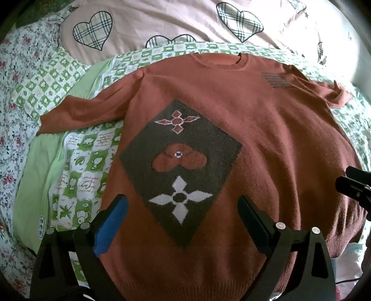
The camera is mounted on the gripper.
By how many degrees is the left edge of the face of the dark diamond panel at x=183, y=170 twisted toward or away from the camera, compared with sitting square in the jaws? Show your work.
Normal (right, down, forward): (-0.07, -0.61, -0.79)
Line between the fingertips: (1.00, 0.01, 0.03)
Result: 6° away from the camera.
